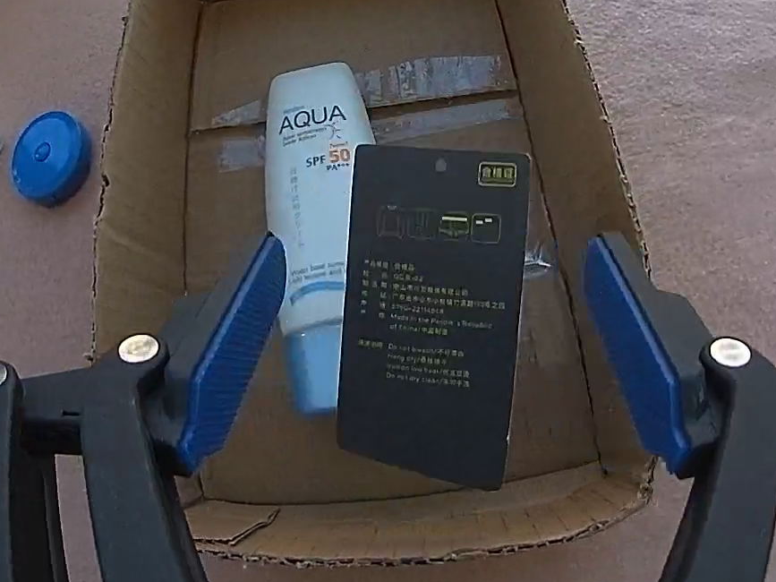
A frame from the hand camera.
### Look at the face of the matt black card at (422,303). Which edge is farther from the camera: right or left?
the left edge

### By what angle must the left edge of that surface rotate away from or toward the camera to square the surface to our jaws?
turn it toward the camera by 14 degrees

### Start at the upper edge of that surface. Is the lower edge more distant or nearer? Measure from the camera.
more distant

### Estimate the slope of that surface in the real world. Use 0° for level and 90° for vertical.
23 degrees

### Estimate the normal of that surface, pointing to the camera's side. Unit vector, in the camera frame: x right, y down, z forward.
(-0.32, 0.17, -0.93)

